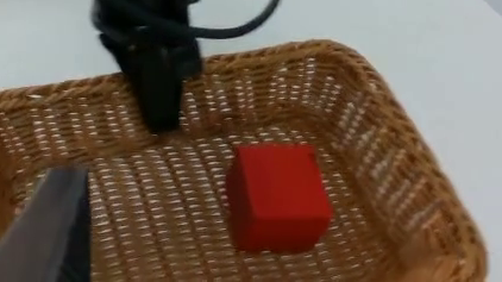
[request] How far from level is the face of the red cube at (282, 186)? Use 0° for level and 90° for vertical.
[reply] 3 degrees
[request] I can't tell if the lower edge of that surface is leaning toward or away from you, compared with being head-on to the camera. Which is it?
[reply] toward
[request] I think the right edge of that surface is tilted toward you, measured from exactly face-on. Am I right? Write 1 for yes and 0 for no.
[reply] 0
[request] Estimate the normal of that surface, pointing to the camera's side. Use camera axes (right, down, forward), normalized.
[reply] (0.22, -0.56, -0.80)
